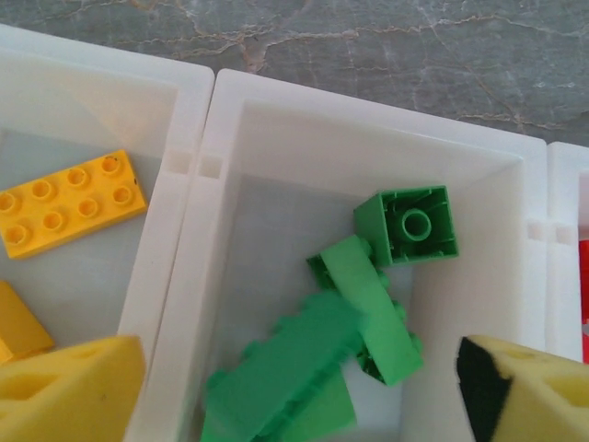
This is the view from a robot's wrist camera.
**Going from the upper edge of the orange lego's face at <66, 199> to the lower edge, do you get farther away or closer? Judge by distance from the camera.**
Closer.

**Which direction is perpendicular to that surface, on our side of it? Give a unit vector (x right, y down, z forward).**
(0.14, -0.18, -0.97)

